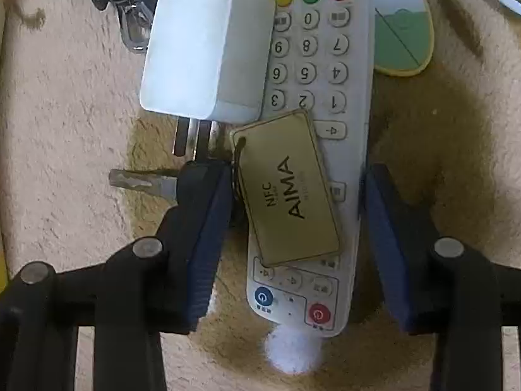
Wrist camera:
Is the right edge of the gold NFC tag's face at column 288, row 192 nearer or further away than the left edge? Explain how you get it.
Normal (right, down, forward): [-0.40, 0.12, -0.91]
Result: Nearer
